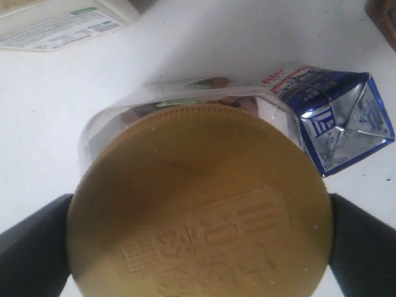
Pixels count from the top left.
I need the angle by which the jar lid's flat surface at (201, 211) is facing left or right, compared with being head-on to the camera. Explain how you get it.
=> Normal (right, down, forward): (0.06, 0.11, -0.99)
Result: right by 4°
